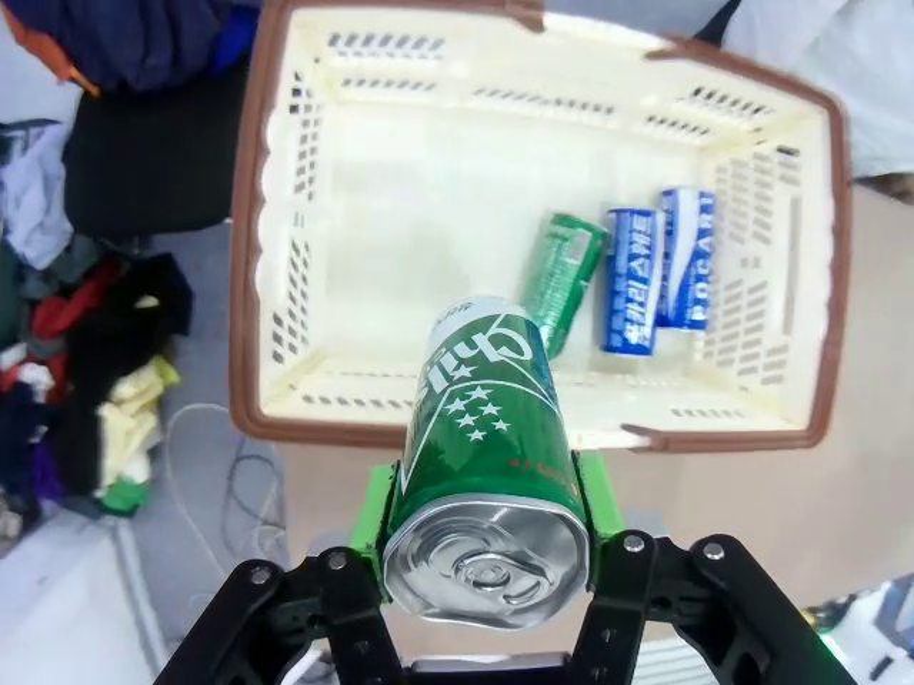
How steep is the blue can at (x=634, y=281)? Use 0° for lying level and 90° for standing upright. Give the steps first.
Ends: upper (x=636, y=208); lower (x=630, y=354)
Axis, lower to upper (right, down, forward): (0.03, -0.99, -0.12)
Up: (0.08, 0.14, -0.99)
Result: 1 deg.

